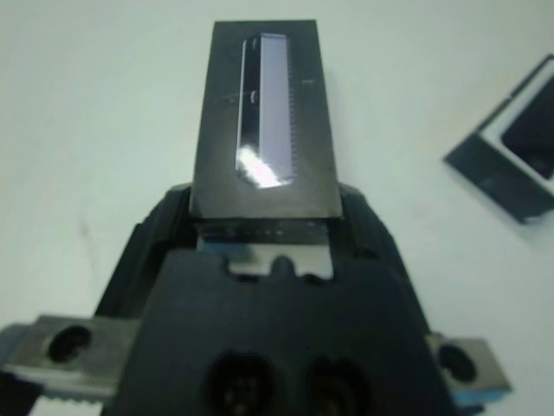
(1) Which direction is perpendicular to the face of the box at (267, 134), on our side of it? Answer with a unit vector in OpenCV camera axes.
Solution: [0.02, -0.37, -0.93]
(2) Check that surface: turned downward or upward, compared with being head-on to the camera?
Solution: Upward.
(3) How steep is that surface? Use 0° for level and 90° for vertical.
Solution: 5°.
